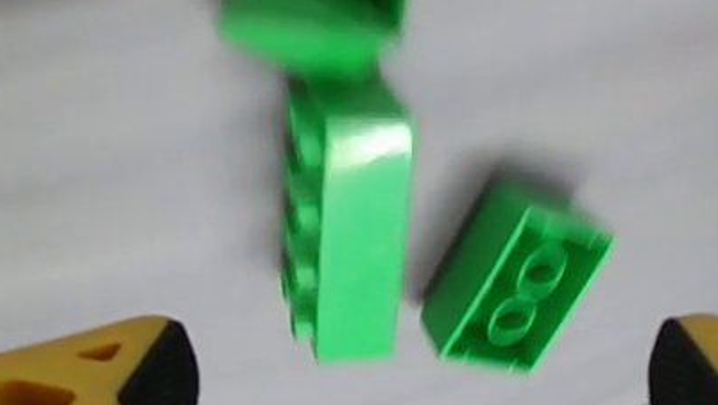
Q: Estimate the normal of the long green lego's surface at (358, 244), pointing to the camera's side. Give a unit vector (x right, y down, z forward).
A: (0.23, 0.45, -0.86)
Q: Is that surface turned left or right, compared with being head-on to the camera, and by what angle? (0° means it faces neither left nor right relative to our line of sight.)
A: Right by 16°.
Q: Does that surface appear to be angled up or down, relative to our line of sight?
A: Down.
